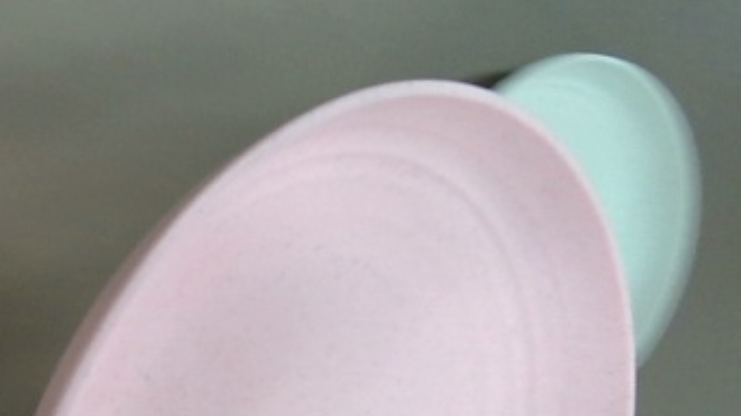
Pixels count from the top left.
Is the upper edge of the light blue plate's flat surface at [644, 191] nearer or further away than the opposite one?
Nearer.

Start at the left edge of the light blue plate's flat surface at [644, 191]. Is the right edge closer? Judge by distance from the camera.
No.

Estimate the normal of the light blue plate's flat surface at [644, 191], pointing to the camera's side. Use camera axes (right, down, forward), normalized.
(0.66, 0.12, -0.74)

